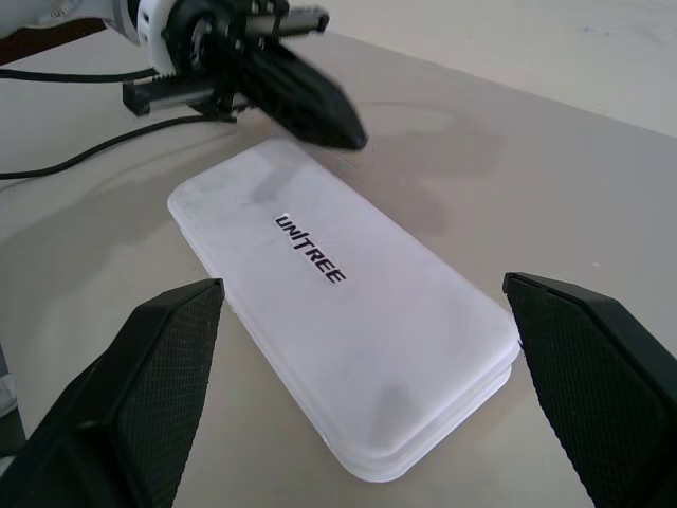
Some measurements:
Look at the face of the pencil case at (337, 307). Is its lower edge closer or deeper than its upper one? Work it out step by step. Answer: Normal (right, down, forward): x=-0.14, y=-0.66, z=-0.74
Result: closer
